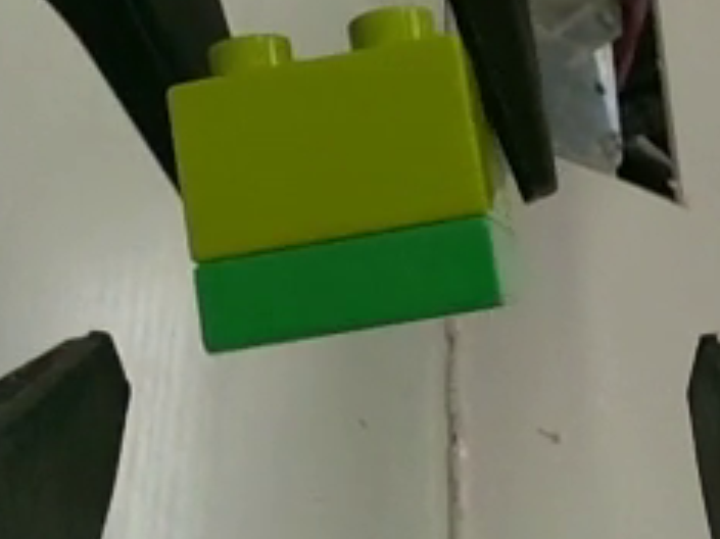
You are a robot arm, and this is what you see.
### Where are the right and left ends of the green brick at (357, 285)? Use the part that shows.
(511, 257) and (200, 314)

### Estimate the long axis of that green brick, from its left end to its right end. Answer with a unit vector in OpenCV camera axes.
(0.97, -0.18, -0.18)

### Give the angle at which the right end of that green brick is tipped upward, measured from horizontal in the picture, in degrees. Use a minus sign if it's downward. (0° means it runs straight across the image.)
10

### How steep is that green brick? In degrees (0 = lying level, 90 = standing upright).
46 degrees.

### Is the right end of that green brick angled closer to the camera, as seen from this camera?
Yes.

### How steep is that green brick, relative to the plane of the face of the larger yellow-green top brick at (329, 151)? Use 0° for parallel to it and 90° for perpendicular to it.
0 degrees.

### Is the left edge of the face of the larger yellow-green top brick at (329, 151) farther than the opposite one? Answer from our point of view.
Yes.

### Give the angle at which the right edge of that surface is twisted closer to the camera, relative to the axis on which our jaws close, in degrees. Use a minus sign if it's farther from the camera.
7

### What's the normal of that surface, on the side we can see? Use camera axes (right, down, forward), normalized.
(-0.19, -0.03, -0.98)

